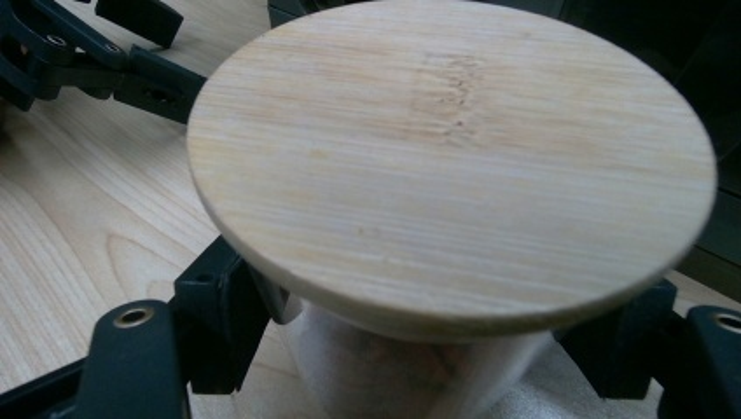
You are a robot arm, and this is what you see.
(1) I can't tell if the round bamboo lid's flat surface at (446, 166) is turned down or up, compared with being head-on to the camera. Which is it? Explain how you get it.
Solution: Normal (right, down, forward): x=-0.03, y=-0.61, z=-0.79
Result: Up
